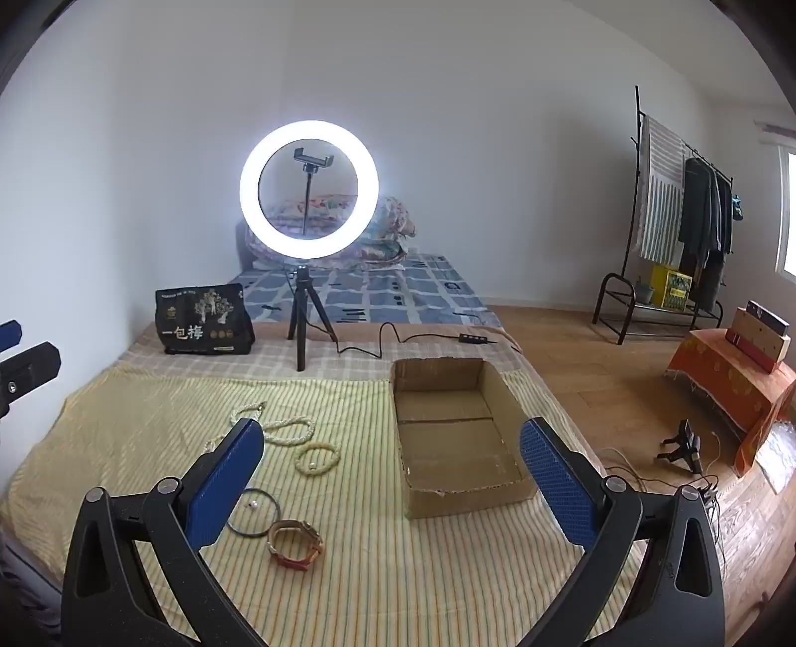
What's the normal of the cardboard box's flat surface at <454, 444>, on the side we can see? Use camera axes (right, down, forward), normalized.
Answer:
(0.05, -0.91, -0.41)
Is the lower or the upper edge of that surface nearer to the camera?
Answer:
Lower.
